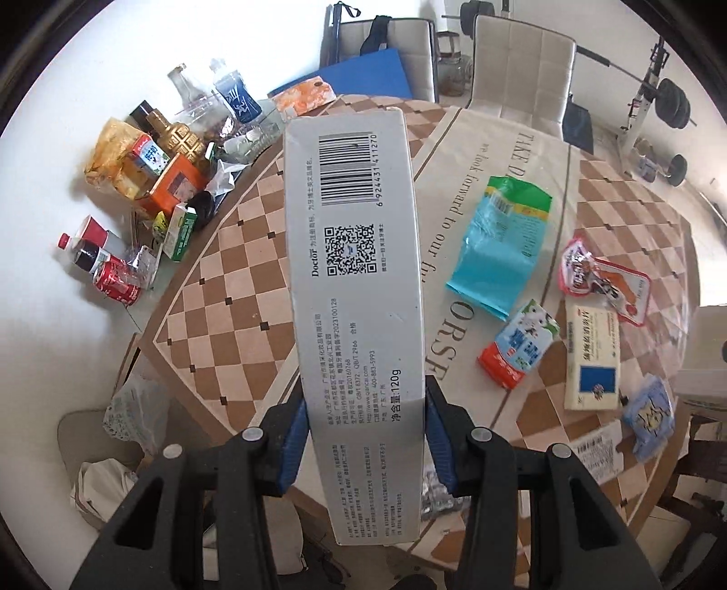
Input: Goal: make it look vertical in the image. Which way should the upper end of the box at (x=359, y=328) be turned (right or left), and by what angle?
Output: turn it 4 degrees right
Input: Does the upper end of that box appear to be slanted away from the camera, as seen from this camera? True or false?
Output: false
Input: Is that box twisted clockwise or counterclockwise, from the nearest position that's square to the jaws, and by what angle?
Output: 4 degrees counterclockwise
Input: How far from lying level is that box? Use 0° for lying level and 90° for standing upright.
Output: 26 degrees
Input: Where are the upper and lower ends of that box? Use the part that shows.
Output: (x=345, y=110) and (x=377, y=545)
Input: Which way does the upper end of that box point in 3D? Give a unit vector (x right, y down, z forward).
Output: [-0.07, -0.99, -0.07]
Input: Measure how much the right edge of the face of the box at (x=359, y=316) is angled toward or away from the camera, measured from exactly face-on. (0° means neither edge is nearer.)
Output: 0 degrees
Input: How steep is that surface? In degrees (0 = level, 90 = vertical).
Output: 29 degrees
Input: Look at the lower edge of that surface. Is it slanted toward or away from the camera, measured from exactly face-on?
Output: away from the camera
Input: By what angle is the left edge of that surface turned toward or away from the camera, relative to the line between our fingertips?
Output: 0 degrees
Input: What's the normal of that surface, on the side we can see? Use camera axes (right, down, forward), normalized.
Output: [0.01, 0.07, -1.00]
